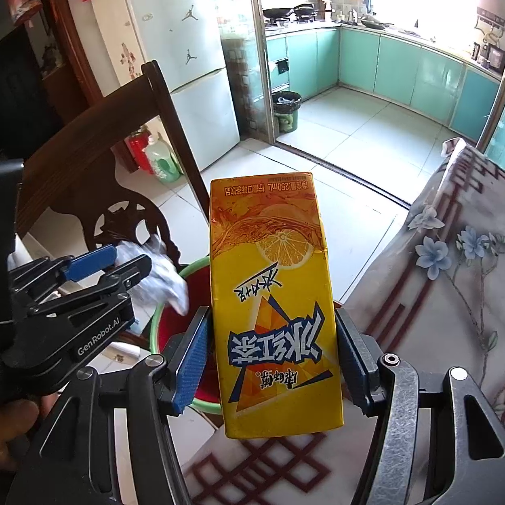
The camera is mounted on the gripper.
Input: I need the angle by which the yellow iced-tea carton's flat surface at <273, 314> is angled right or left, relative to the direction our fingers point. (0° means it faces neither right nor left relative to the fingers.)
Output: Left by 2°.
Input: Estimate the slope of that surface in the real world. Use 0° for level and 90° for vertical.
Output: 13°.
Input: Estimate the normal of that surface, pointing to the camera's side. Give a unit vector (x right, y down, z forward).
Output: (-0.10, -0.31, -0.95)
